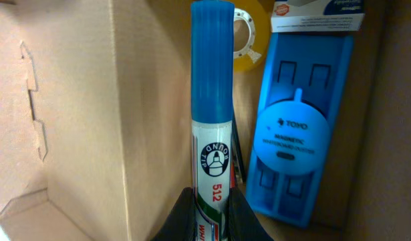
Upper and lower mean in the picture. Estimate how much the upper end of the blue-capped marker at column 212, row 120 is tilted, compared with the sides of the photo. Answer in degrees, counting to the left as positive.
-1
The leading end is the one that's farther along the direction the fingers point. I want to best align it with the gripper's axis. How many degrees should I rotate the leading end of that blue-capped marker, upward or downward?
turn it down by 75°
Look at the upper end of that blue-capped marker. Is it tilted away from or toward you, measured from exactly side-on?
toward
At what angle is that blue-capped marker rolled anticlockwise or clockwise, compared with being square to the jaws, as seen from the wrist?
0°
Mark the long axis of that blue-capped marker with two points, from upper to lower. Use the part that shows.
column 214, row 1 and column 210, row 240
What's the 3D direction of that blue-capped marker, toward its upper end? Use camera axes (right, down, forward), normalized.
x=0.01, y=-0.98, z=-0.20
